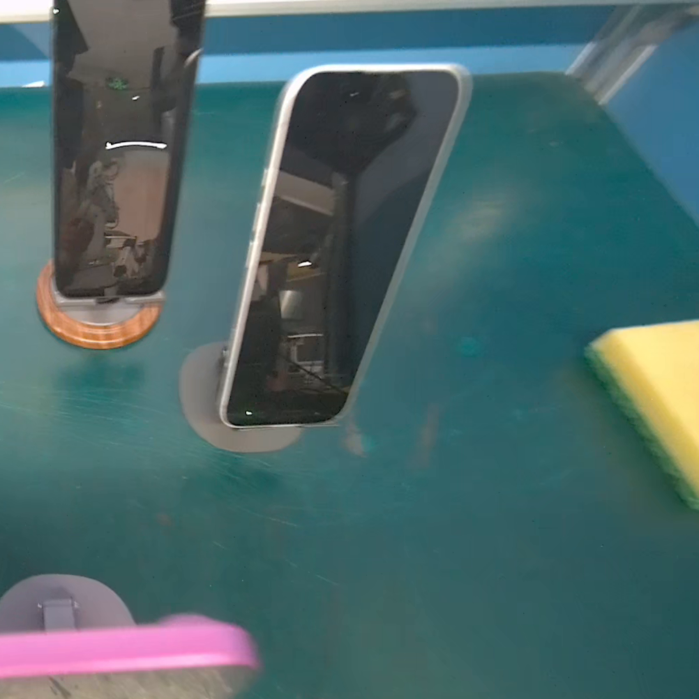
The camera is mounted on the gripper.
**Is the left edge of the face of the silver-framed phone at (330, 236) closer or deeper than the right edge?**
Closer

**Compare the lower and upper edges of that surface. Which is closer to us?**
Upper

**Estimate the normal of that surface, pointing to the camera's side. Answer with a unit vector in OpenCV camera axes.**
x=0.51, y=0.43, z=-0.75

